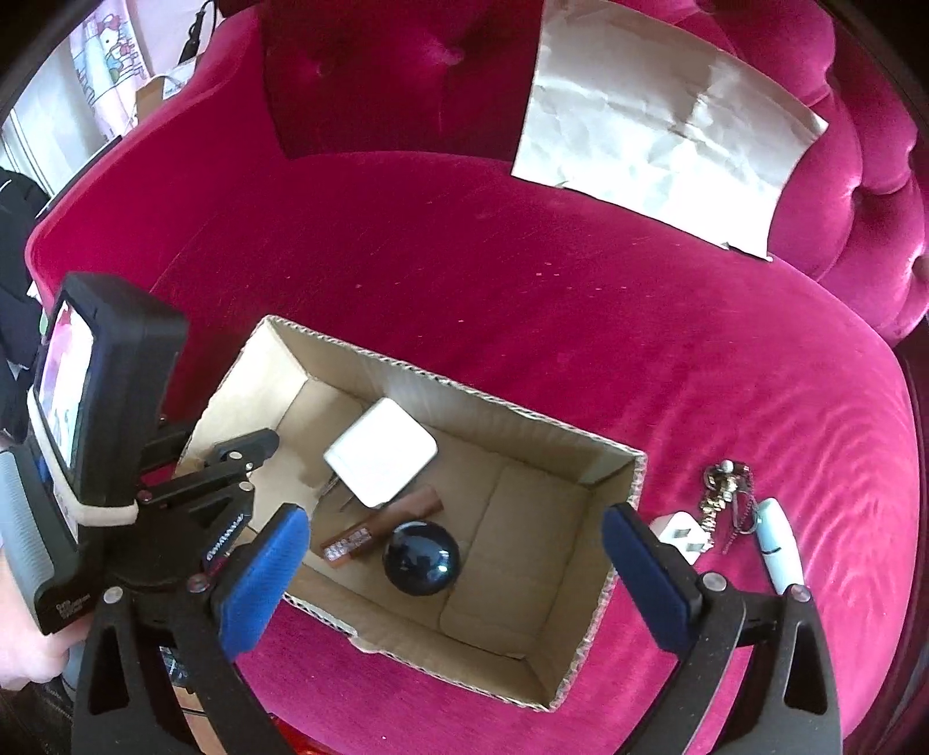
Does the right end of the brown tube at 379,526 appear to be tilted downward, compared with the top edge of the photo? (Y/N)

N

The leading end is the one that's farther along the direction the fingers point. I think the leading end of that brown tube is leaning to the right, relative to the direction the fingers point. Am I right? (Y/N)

Y

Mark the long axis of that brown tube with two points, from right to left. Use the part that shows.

435,490 and 323,559

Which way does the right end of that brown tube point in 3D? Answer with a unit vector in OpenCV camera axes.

[0.82, -0.49, 0.30]

